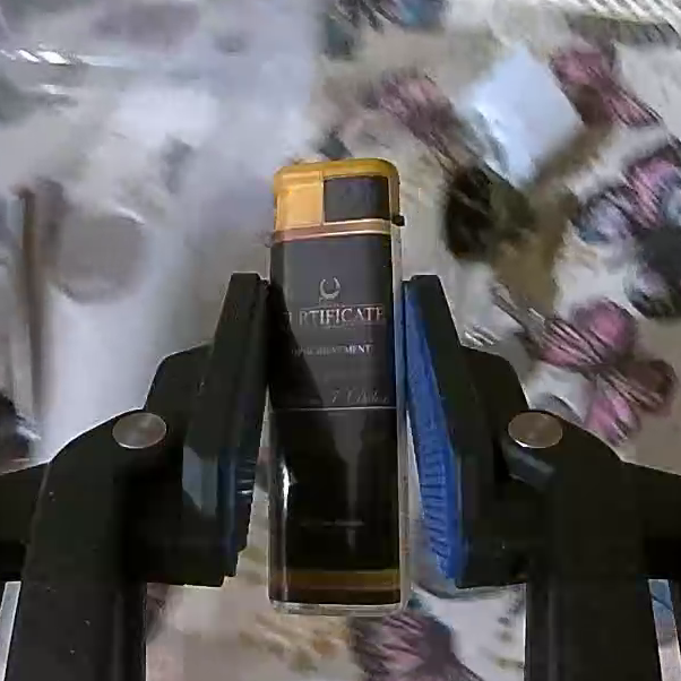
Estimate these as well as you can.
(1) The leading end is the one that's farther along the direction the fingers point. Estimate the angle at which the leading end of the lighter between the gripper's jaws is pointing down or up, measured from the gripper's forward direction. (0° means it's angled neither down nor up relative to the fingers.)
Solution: 53° up
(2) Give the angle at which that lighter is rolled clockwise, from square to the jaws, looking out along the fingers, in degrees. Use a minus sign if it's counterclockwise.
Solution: -2
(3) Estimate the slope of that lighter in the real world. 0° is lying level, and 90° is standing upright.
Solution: 22°
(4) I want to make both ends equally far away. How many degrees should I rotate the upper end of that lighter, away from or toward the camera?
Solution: turn it 1° toward the camera
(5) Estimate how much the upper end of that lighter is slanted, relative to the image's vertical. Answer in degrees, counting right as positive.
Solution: -2
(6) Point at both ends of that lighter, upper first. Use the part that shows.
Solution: (329, 160) and (344, 614)
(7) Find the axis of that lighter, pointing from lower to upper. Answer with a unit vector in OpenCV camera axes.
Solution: (-0.03, -1.00, 0.08)
